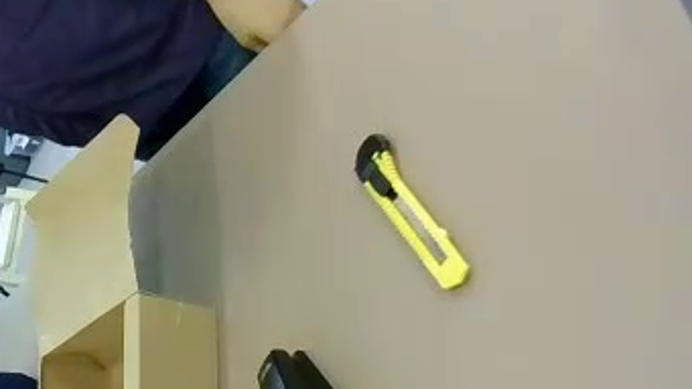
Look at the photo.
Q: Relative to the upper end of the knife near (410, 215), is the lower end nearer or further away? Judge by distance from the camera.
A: Nearer.
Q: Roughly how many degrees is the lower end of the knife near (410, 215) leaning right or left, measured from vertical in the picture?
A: Right by 36°.
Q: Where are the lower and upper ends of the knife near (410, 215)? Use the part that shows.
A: (460, 287) and (357, 145)
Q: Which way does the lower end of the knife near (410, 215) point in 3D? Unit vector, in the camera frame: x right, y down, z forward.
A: [0.43, 0.62, -0.66]
